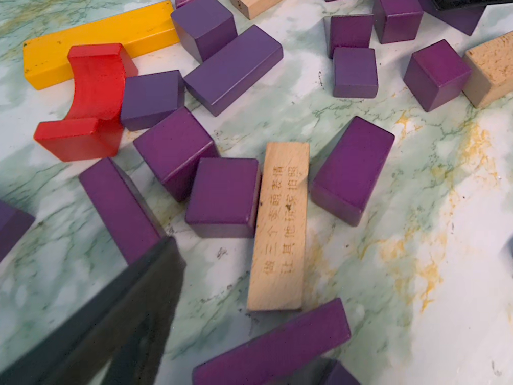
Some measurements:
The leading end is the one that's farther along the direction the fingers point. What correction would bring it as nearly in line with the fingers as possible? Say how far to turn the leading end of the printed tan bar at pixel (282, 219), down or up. turn it down by 25°
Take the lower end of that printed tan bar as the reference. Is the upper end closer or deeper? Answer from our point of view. deeper
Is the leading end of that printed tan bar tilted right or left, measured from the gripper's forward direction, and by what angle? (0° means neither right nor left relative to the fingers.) right by 1°
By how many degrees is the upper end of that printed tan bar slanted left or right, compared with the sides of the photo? right by 6°
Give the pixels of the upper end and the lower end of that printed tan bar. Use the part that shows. (290, 141) and (273, 312)
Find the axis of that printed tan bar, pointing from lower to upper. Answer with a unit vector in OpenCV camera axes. [0.12, -0.94, 0.31]
